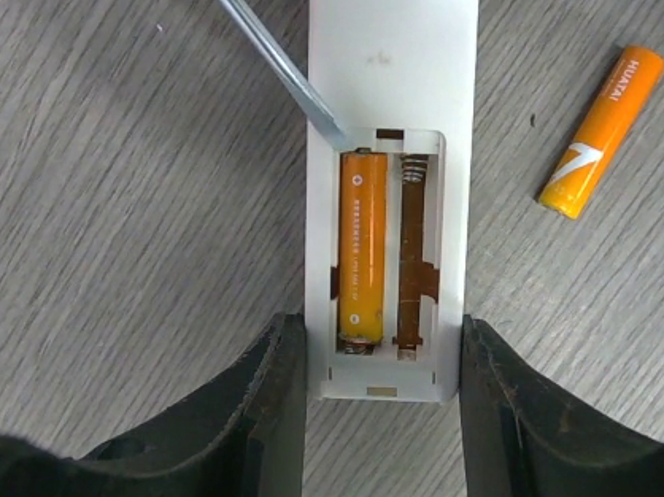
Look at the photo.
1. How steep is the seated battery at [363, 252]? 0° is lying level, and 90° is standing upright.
2°
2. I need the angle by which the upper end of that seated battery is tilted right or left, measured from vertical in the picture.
2° right
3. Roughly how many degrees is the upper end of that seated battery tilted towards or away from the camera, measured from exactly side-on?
11° towards the camera
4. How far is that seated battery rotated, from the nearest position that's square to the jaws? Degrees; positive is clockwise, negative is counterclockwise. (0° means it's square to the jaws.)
3
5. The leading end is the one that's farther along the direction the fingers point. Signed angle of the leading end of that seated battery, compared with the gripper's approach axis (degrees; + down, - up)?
-50
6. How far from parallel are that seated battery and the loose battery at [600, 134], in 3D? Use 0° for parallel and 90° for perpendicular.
27°
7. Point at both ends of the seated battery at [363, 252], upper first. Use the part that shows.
[367, 152] and [359, 352]
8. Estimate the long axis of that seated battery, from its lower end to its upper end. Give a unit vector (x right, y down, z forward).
x=0.03, y=-0.98, z=-0.18
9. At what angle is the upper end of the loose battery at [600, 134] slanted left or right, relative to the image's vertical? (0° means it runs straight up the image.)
30° right
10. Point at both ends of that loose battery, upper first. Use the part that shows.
[649, 49] and [555, 212]
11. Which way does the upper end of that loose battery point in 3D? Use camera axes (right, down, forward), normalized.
x=0.48, y=-0.87, z=-0.13
